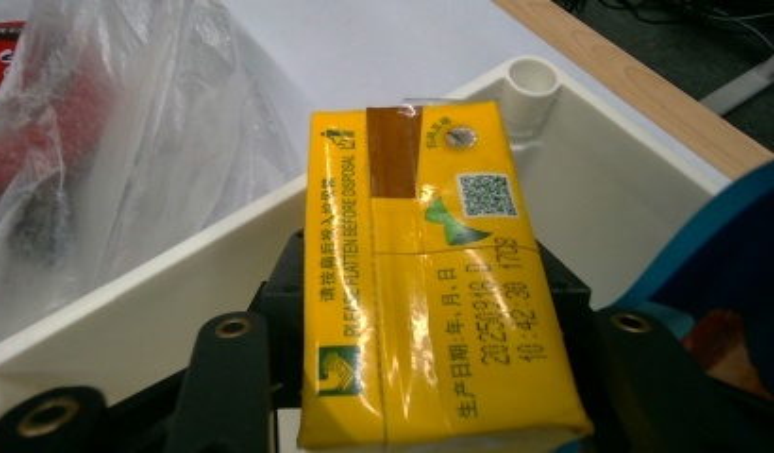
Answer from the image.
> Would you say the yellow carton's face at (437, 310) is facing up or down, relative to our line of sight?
Up.
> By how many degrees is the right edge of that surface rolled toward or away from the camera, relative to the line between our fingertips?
4 degrees toward the camera.
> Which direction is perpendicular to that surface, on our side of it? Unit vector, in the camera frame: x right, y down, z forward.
[-0.03, -0.50, -0.86]
